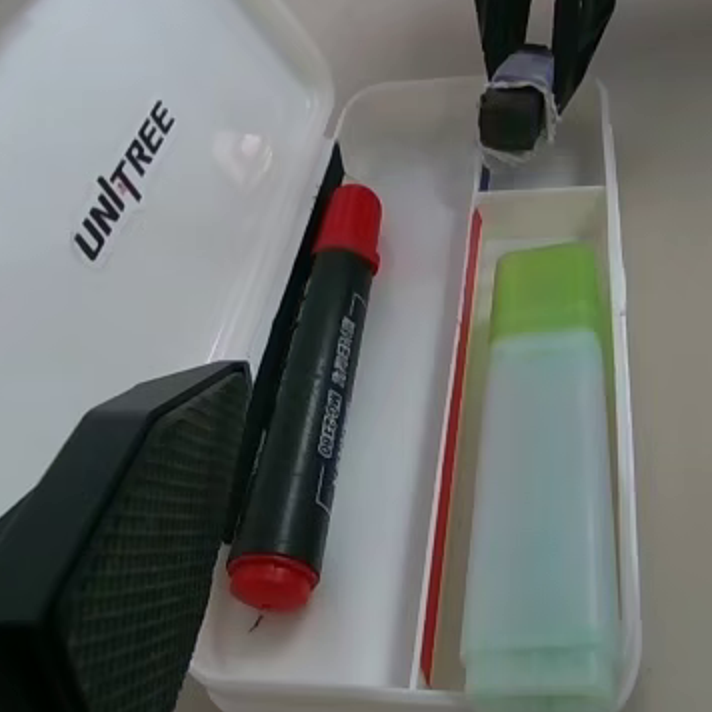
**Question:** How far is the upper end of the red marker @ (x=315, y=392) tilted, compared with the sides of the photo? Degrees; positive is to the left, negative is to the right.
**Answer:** -14

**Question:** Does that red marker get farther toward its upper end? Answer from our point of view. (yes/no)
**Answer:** Yes

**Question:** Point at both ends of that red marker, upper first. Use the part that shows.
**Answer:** (x=365, y=185) and (x=263, y=610)

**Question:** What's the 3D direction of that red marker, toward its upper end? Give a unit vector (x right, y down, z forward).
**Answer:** x=0.16, y=-0.77, z=0.62

